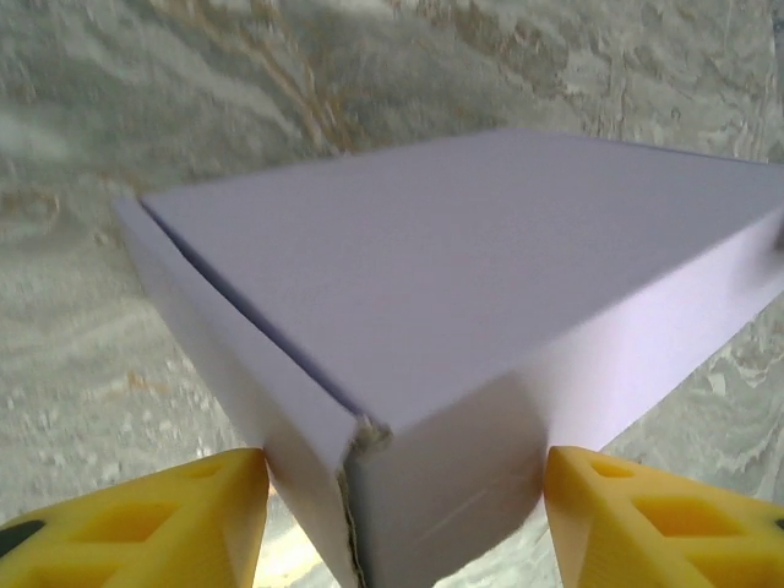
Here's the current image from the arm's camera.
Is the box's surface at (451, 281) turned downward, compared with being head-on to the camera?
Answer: No
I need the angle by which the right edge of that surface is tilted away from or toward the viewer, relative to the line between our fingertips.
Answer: Toward by 1 degree
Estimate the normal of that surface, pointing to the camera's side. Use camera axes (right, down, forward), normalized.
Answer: (-0.03, -0.87, -0.49)
